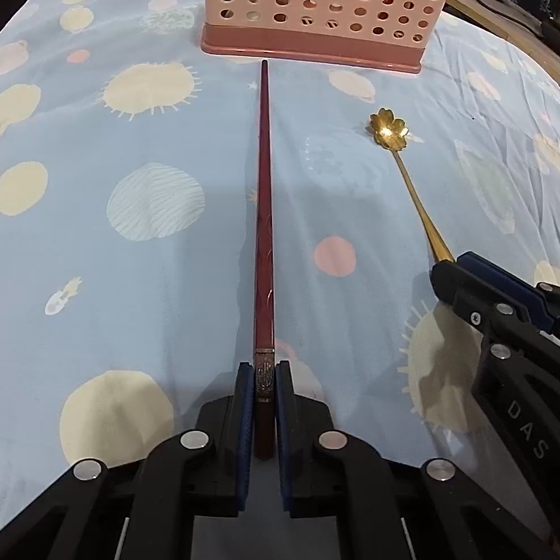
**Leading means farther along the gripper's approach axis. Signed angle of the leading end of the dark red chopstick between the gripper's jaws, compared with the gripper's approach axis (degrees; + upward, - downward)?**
48

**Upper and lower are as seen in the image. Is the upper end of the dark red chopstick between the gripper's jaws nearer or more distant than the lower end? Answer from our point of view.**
more distant

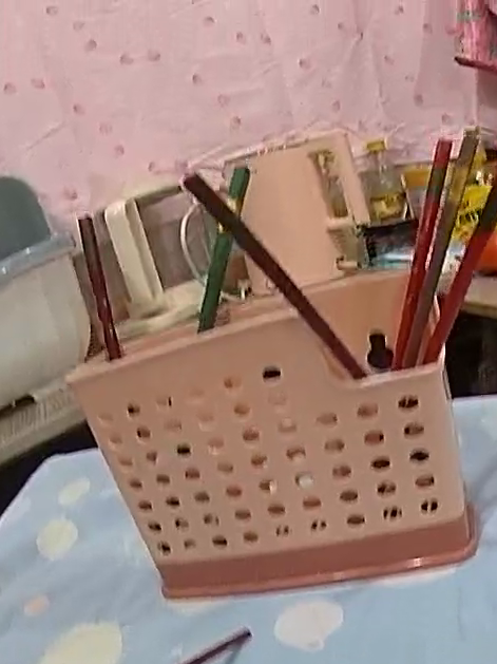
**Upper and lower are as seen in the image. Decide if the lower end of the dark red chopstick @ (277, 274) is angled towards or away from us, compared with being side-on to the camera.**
away

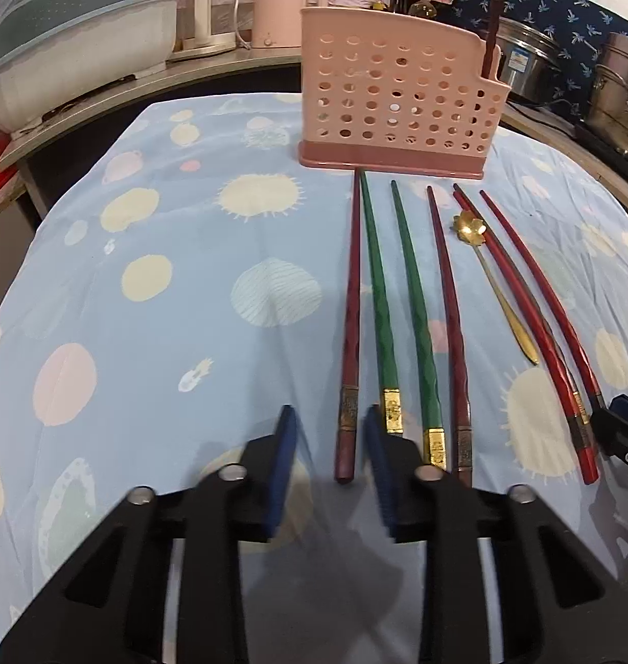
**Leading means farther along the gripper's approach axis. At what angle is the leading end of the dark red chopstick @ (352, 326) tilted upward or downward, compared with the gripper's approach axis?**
40° up

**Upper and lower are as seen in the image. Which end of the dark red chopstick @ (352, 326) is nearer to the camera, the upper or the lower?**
lower

